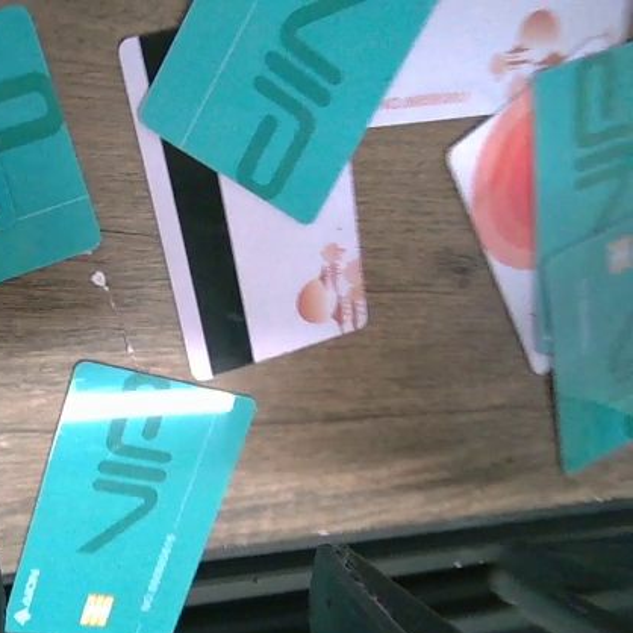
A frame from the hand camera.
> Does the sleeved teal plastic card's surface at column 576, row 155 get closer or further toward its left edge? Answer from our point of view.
Closer
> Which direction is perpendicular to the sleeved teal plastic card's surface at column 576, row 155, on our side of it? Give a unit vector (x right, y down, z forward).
[0.48, 0.24, -0.84]
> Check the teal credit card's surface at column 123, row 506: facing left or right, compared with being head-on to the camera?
Right
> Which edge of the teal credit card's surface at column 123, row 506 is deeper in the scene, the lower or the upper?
Lower
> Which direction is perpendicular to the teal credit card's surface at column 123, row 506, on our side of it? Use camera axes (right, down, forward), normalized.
[0.49, 0.23, -0.84]
